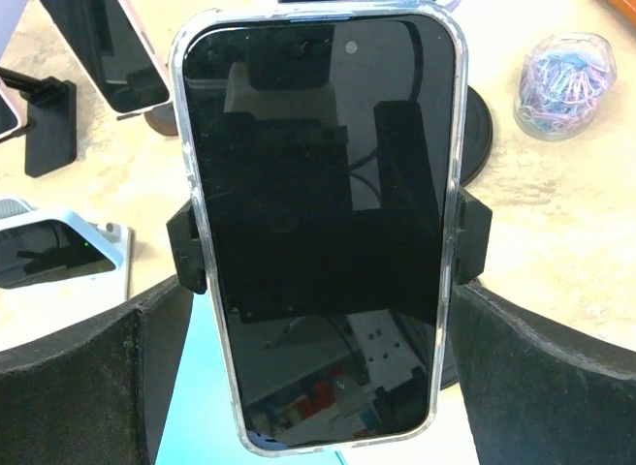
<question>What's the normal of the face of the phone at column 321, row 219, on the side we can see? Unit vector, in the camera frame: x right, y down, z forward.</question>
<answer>x=0.06, y=0.38, z=-0.92</answer>
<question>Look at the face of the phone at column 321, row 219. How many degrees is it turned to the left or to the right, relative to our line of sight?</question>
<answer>4 deg right</answer>
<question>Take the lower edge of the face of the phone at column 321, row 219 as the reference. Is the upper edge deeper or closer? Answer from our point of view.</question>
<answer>closer</answer>
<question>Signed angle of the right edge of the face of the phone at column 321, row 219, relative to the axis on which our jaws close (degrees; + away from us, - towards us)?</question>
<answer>4</answer>
